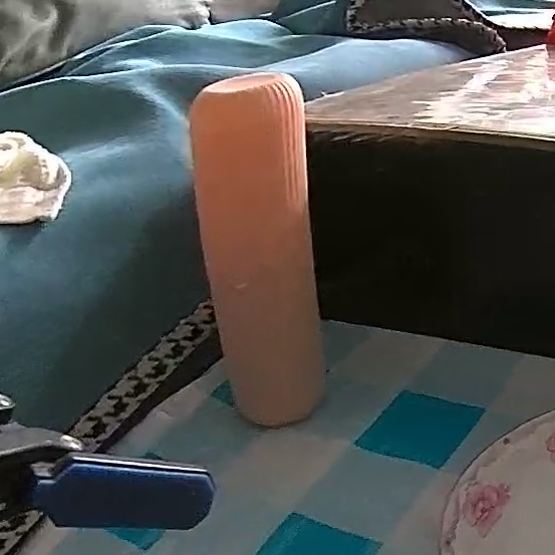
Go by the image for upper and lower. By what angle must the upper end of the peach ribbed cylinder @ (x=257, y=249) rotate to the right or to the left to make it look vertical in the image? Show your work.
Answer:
Ends: upper (x=244, y=75); lower (x=285, y=424)
Result: Turn it 7 degrees right
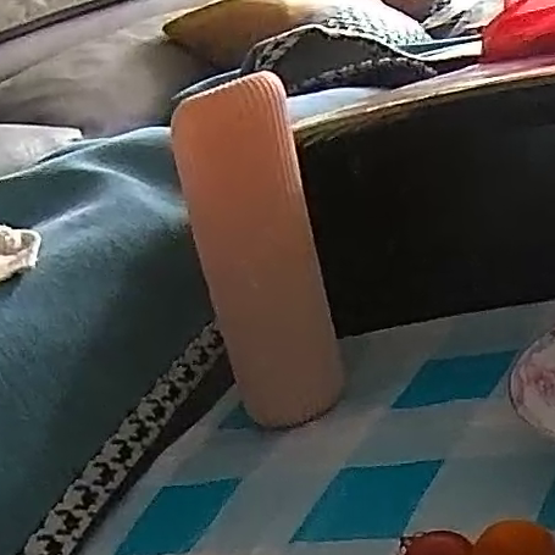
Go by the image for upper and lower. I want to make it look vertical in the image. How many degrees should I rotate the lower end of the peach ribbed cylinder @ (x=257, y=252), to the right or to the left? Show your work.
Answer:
Ends: lower (x=300, y=423); upper (x=228, y=81)
Result: Turn it 12 degrees left
